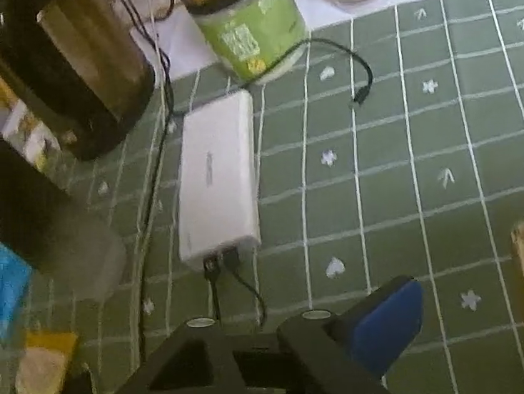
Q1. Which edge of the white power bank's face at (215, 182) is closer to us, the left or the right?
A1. The right edge

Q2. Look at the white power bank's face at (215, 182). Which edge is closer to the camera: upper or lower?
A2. The lower edge

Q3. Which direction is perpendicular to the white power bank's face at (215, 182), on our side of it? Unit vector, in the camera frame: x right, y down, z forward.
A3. x=-0.47, y=-0.47, z=-0.74

